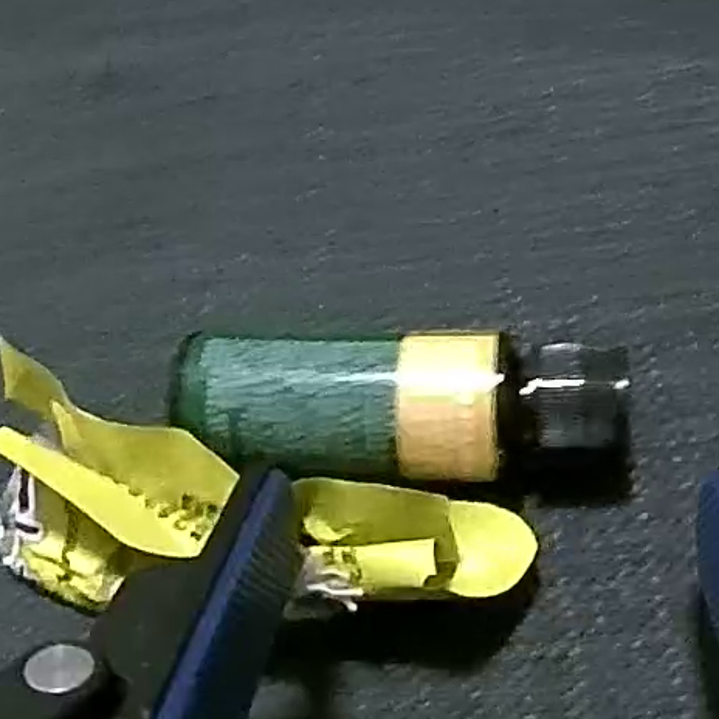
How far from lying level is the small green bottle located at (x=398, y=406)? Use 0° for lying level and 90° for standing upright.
4°

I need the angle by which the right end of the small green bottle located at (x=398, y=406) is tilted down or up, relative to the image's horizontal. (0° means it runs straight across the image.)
down by 1°

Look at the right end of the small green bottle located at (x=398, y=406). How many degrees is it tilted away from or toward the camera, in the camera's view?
toward by 6°

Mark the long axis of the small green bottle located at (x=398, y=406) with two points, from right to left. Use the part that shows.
(x=628, y=409) and (x=169, y=397)

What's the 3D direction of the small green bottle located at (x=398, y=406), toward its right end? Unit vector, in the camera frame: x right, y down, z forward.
x=0.99, y=0.02, z=-0.14

